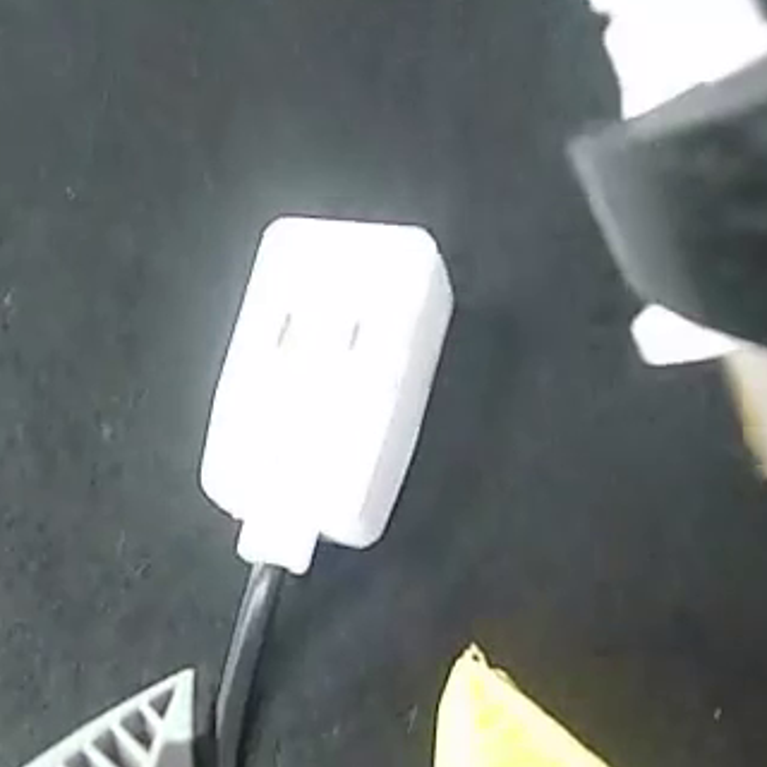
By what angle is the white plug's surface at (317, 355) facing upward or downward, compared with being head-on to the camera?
24° upward
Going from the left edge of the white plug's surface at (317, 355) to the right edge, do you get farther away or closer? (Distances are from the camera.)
closer
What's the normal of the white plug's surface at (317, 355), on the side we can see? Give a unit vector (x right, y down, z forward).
(-0.24, -0.37, -0.90)
